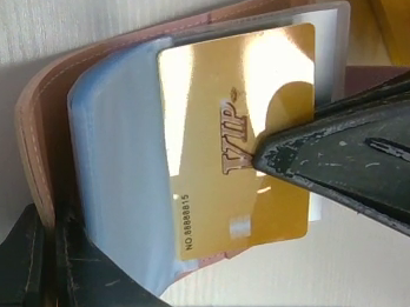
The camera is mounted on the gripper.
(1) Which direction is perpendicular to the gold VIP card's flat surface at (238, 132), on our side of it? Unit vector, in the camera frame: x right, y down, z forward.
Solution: [0.42, 0.36, -0.84]
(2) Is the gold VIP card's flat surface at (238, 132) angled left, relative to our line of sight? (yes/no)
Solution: No.
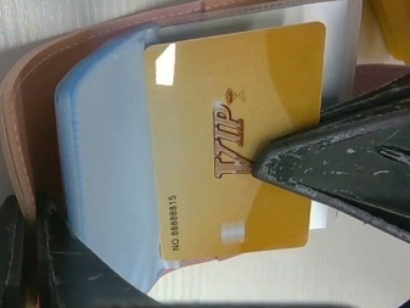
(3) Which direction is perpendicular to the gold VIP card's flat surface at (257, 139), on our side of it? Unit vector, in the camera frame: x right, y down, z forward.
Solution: [0.28, 0.37, -0.89]
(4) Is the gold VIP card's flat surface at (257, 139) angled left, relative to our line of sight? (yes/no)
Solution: No.
